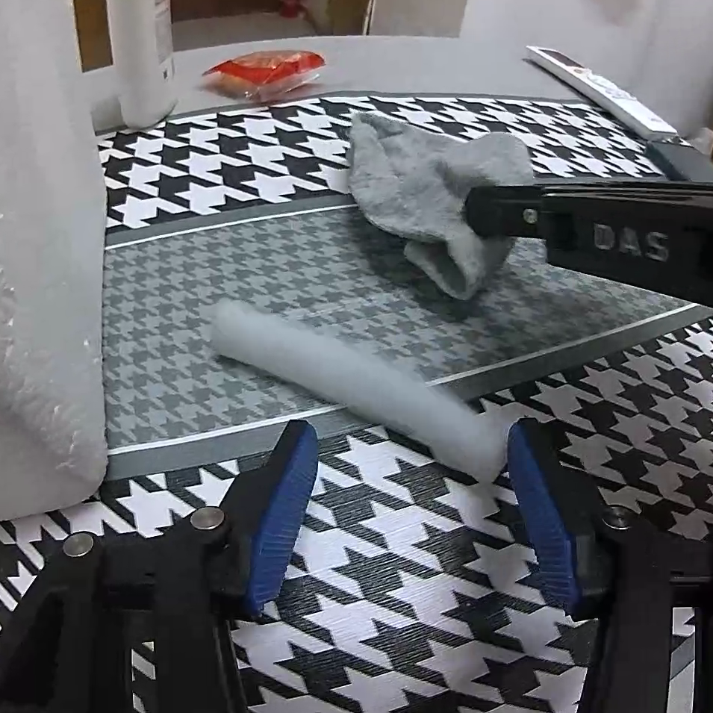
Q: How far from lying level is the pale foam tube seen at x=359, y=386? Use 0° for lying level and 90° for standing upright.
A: 1°
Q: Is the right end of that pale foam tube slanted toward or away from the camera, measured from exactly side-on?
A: toward
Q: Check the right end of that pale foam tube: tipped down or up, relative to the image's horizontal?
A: down
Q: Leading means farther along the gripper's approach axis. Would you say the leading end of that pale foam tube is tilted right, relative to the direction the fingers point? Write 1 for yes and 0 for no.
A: 0
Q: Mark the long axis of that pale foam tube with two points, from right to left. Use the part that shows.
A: x=509, y=454 and x=212, y=311
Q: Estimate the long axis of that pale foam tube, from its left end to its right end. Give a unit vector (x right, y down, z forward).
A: (0.88, 0.42, -0.22)
